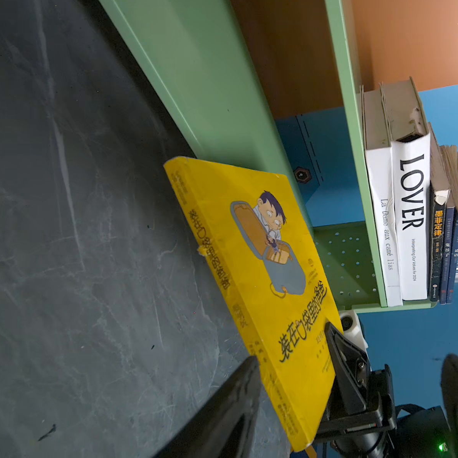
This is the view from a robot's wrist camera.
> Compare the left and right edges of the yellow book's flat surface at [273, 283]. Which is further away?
the right edge
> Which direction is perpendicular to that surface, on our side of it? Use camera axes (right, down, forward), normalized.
[0.72, -0.39, -0.58]
